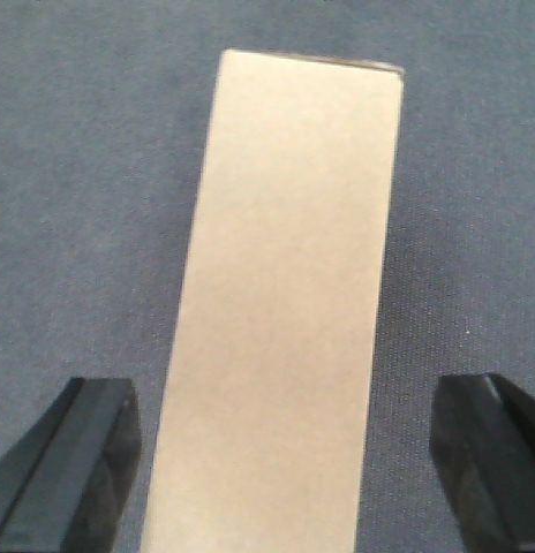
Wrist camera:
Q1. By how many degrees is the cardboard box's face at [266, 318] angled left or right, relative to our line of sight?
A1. 3 degrees left

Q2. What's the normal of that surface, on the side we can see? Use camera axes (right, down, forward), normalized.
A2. (-0.06, -0.13, -0.99)

